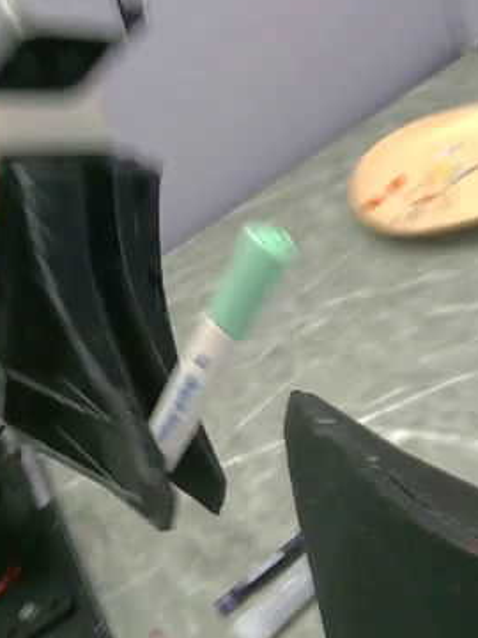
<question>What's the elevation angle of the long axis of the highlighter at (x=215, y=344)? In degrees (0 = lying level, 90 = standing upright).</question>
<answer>47 deg</answer>
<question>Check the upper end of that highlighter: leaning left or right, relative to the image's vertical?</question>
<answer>right</answer>
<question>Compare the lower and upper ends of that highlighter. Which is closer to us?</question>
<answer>upper</answer>
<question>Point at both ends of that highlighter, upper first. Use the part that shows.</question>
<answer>(x=282, y=229) and (x=148, y=458)</answer>
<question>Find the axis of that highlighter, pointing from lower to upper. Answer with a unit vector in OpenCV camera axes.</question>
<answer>[0.40, -0.68, -0.61]</answer>
